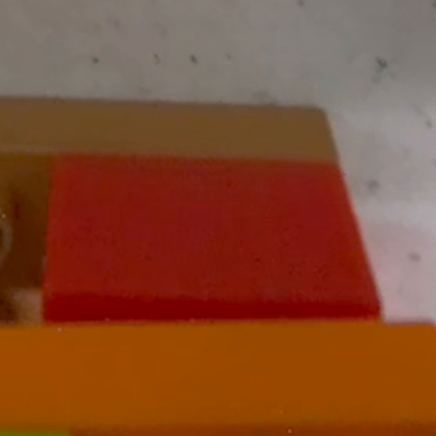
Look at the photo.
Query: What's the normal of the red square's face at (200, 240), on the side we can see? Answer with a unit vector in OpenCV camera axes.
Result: [0.08, -0.75, -0.65]
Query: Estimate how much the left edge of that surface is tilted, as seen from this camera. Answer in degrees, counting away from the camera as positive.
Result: -6
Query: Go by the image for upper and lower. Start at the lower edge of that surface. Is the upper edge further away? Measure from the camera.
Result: Yes.
